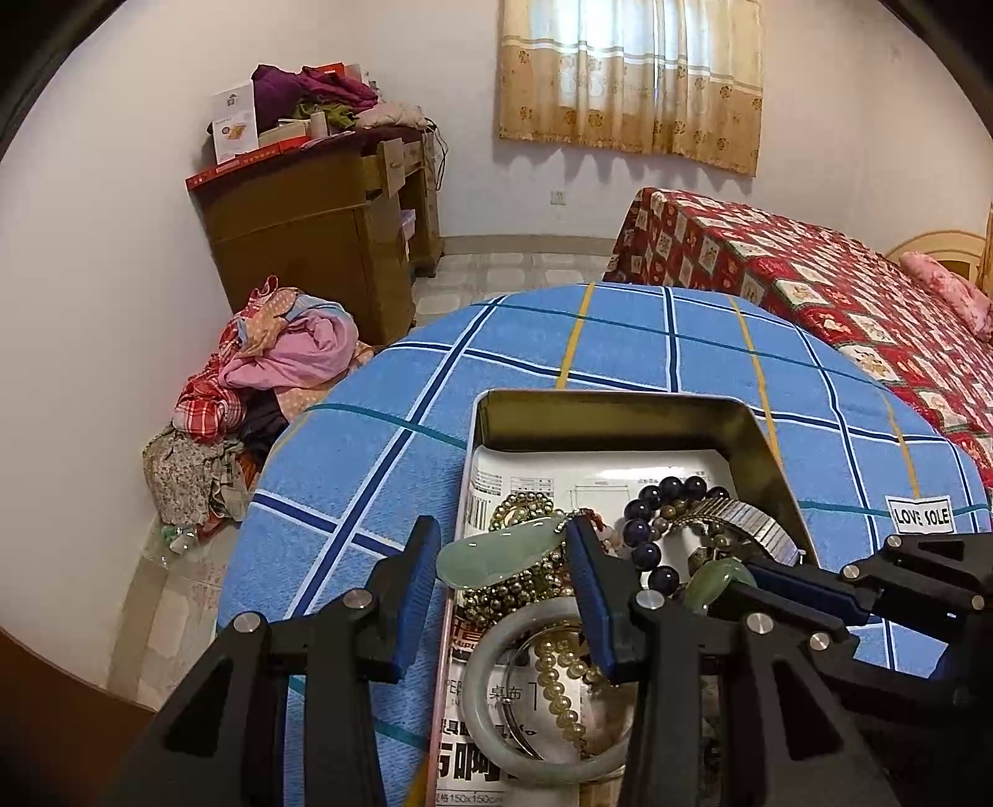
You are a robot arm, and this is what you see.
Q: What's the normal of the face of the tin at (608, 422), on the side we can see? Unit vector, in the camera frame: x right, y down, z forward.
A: [-0.05, 0.59, -0.80]
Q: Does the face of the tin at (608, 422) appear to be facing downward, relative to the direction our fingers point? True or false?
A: true
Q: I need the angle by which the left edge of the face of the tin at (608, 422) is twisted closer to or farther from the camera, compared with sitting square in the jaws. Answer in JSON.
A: {"direction": "farther", "degrees": 3}
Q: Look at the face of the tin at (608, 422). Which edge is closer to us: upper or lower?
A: upper
